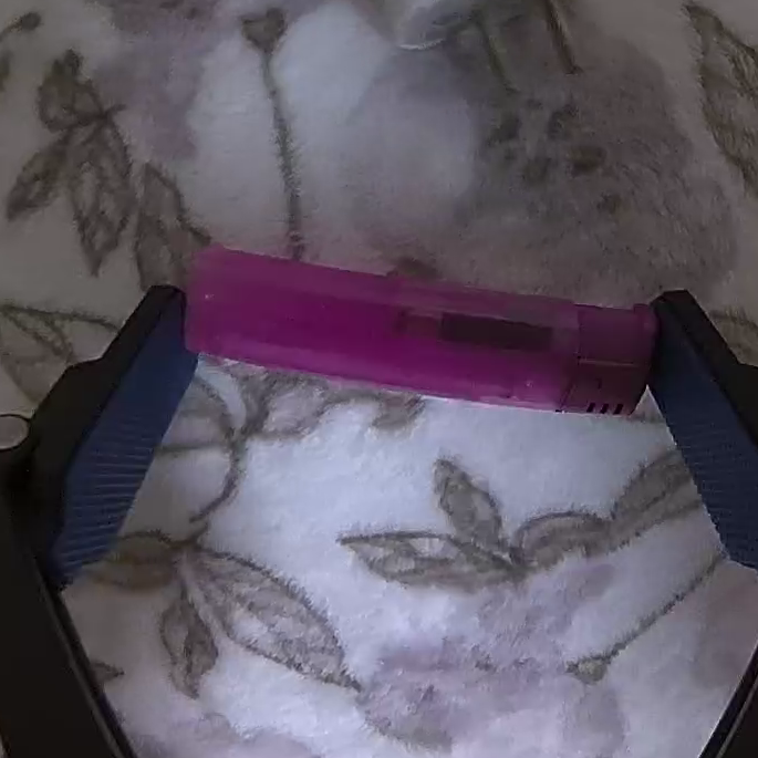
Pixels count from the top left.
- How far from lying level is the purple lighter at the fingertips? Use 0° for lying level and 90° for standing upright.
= 0°
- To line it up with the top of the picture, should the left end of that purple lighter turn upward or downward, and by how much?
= turn it 9° downward
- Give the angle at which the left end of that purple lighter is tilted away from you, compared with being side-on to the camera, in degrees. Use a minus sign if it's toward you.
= -3
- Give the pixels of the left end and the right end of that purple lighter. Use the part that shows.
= (185, 292) and (651, 366)
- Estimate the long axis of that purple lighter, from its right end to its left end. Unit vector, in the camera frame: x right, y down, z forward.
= [-0.99, -0.17, 0.00]
